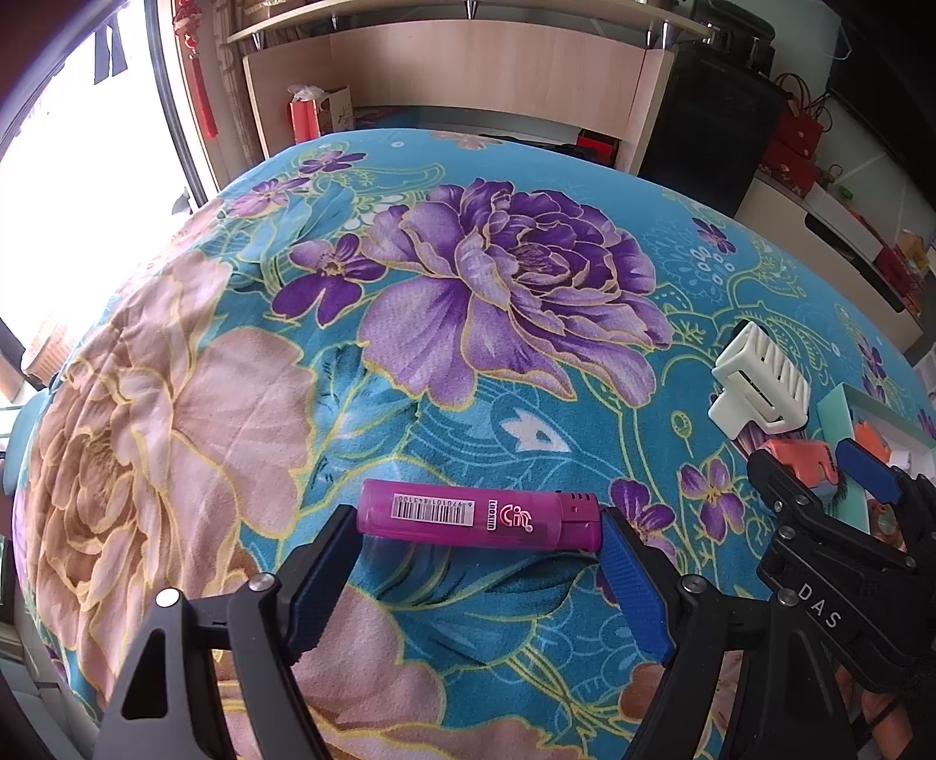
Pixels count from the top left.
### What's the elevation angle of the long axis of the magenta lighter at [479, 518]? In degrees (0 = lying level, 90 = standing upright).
0°

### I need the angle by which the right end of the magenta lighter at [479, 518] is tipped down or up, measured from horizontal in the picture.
5° down

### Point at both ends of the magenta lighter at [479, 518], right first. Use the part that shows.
[601, 525] and [358, 503]

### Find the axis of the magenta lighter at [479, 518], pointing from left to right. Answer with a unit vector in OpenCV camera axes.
x=0.99, y=0.10, z=-0.01

